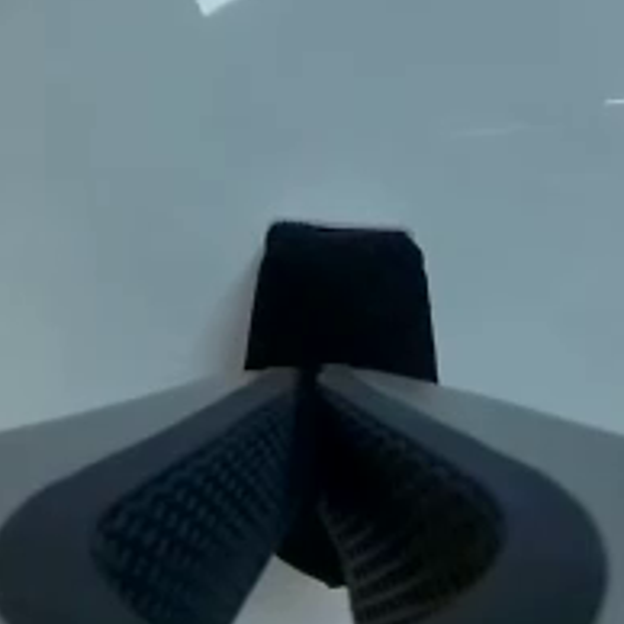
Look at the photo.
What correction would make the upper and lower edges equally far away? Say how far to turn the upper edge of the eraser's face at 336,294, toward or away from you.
Turn it 7 deg toward me
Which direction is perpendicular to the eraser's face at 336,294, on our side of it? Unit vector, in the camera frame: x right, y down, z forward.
(-0.01, -0.09, -1.00)
